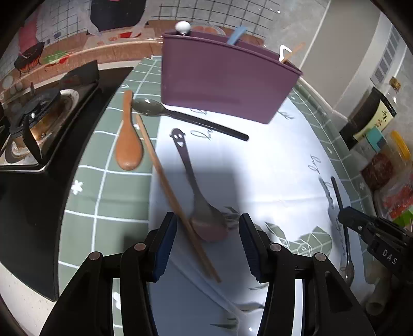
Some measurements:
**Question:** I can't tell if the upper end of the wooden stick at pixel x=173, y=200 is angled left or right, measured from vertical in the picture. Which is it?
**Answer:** Left.

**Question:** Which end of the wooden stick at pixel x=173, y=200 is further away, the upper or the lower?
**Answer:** The upper end.

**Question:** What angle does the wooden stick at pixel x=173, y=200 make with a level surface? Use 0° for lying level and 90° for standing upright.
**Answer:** 0 degrees.

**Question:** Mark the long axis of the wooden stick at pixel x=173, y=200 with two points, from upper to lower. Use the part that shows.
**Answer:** x=137, y=113 and x=219, y=282

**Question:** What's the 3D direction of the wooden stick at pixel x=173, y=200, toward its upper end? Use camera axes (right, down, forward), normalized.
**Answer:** x=-0.48, y=-0.77, z=0.42

